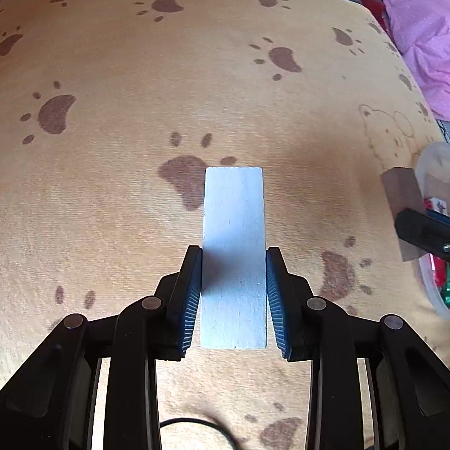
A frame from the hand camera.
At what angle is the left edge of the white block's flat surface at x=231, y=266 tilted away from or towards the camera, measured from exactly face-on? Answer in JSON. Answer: {"direction": "towards", "degrees": 2}
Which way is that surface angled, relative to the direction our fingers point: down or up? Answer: Up.
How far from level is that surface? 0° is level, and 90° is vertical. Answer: 11°.
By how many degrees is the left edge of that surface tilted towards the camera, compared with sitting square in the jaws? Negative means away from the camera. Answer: 1
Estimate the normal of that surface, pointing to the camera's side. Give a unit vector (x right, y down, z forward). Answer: x=0.00, y=-0.23, z=-0.97
